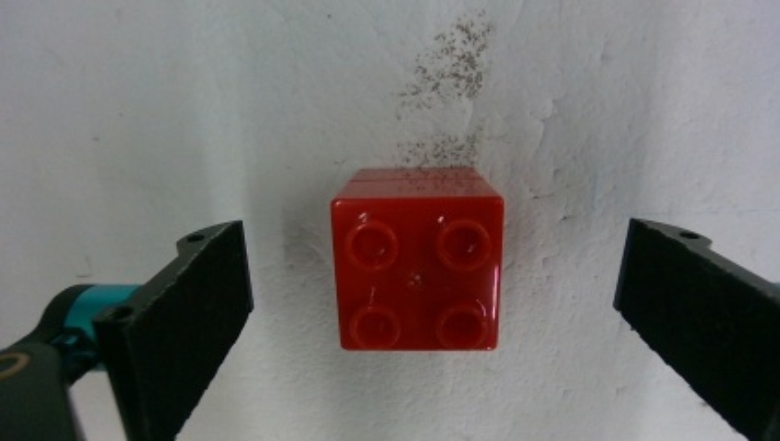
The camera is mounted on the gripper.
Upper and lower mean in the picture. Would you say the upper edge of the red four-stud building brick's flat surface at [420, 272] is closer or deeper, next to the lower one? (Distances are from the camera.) closer
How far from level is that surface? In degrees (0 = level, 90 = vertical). 2 degrees
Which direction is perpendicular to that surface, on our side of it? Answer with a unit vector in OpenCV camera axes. x=-0.04, y=0.23, z=-0.97
